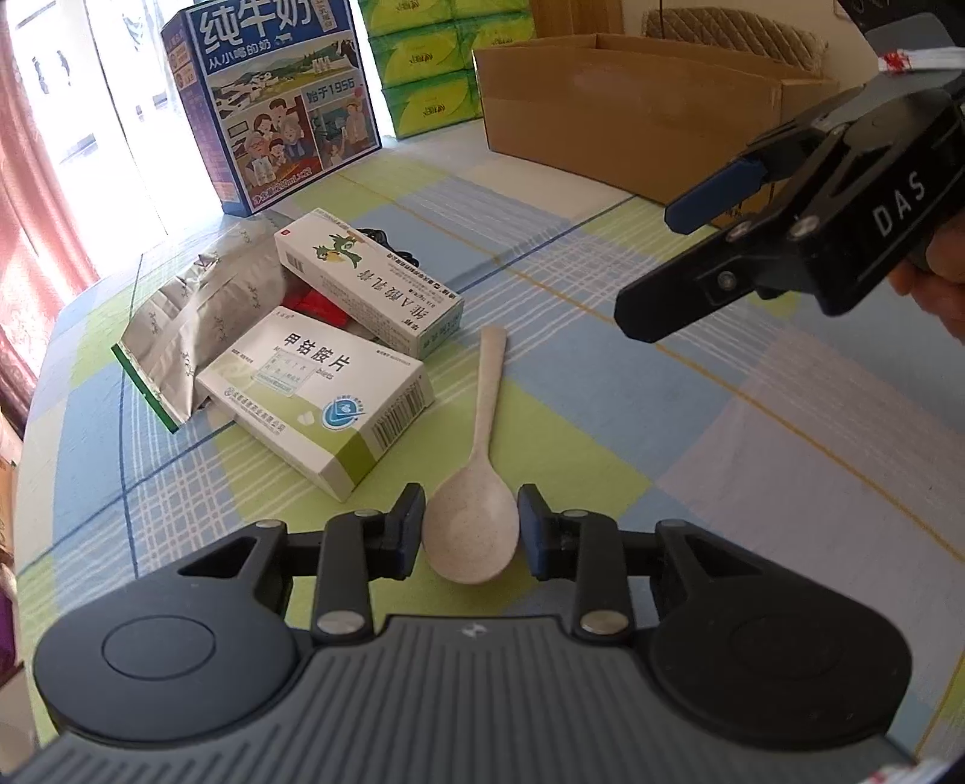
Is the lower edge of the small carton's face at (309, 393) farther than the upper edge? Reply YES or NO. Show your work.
Normal (right, down, forward): [-0.11, -0.67, -0.73]
Result: NO

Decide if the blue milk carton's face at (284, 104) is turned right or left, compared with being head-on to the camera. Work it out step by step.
Normal (right, down, forward): [0.78, 0.38, -0.49]
Result: right

